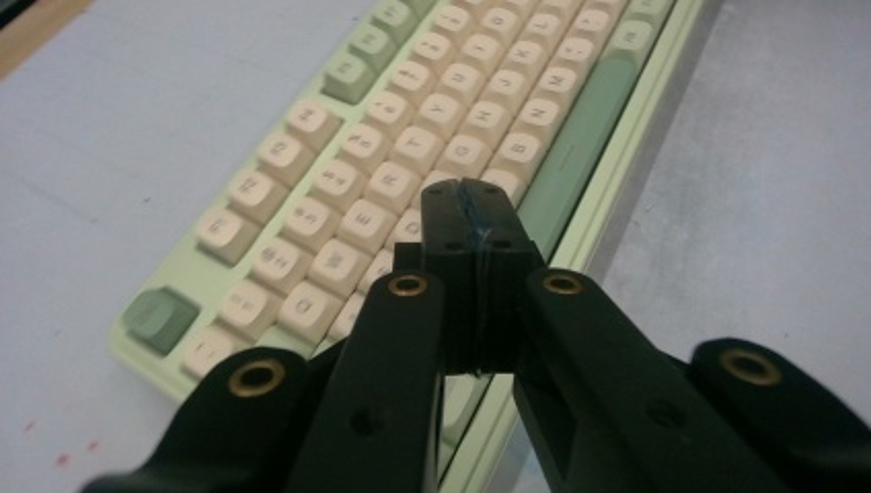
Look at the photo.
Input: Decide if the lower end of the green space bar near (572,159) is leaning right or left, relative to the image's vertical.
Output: Left
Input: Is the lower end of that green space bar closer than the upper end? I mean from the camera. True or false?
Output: True
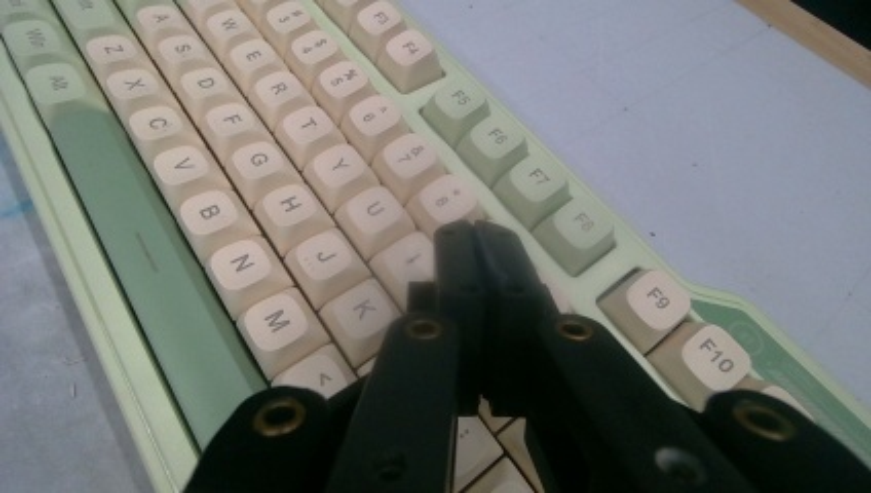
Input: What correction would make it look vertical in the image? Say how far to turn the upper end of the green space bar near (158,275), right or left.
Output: Turn it 28 deg right
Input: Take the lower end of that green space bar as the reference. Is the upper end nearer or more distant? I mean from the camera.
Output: More distant
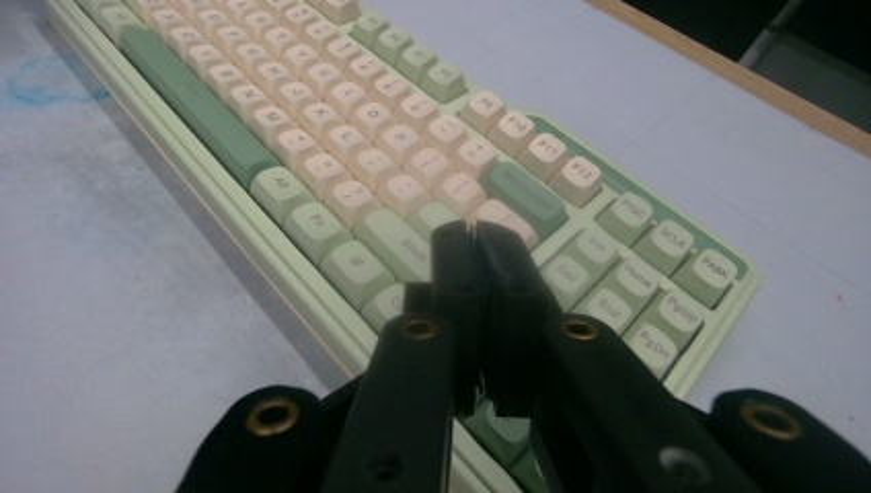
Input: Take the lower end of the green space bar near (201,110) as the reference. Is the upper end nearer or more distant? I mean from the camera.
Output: More distant
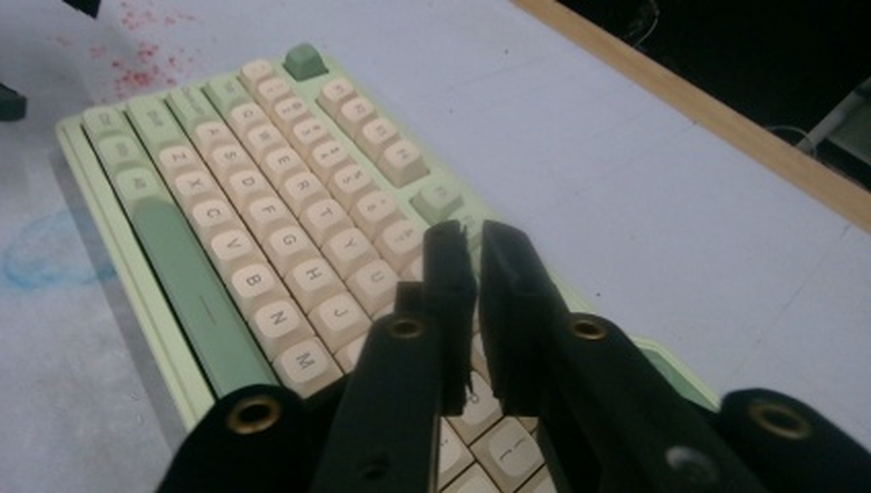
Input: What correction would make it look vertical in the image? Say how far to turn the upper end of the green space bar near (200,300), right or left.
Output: Turn it 27 deg right
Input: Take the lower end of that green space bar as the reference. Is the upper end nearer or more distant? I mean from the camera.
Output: More distant
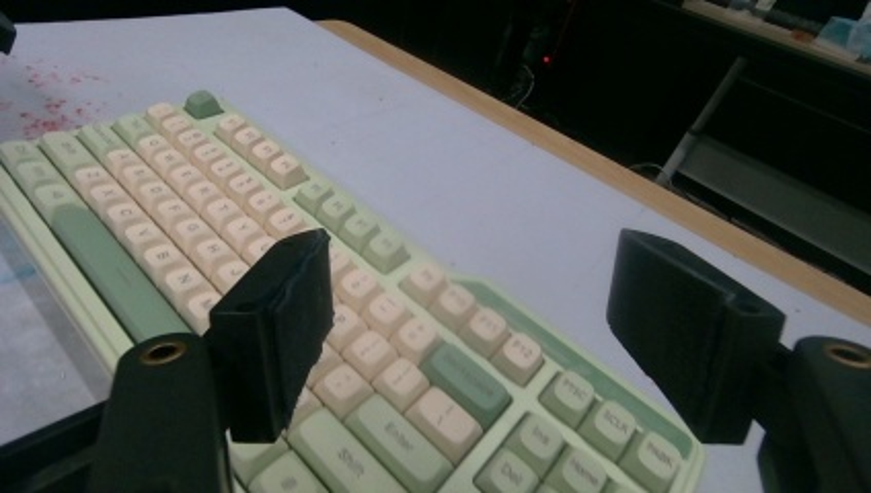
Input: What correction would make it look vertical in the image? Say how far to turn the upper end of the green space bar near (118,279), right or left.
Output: Turn it 38 deg right
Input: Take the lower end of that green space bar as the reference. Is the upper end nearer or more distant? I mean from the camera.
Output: More distant
